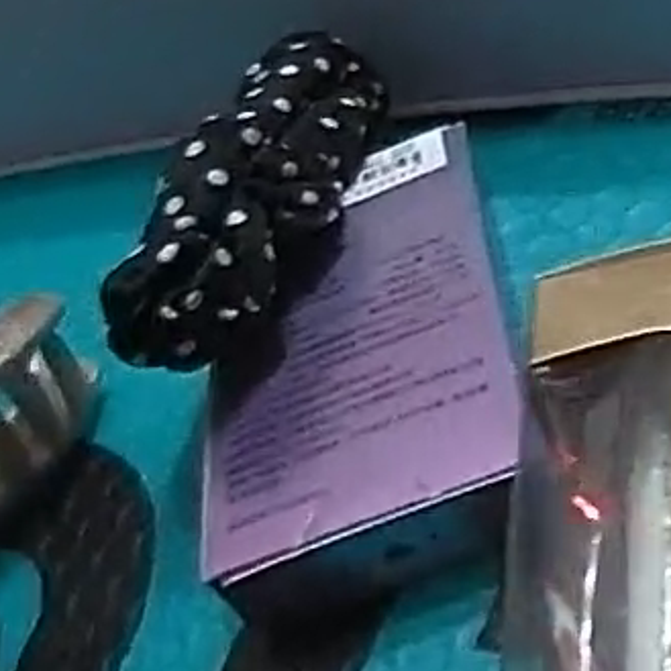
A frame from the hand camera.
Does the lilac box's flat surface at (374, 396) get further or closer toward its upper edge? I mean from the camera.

Further

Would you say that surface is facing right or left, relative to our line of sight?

Left

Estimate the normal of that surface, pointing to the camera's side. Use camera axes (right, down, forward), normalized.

(-0.42, -0.69, -0.59)

